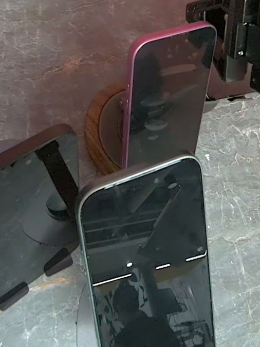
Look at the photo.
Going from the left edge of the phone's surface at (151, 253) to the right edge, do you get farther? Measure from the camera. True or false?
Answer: True.
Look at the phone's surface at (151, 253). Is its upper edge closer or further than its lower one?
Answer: Closer.
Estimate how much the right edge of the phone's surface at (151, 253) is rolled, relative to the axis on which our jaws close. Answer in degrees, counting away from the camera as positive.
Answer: 19
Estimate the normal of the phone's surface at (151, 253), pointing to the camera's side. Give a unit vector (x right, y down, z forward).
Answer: [0.34, 0.47, -0.81]
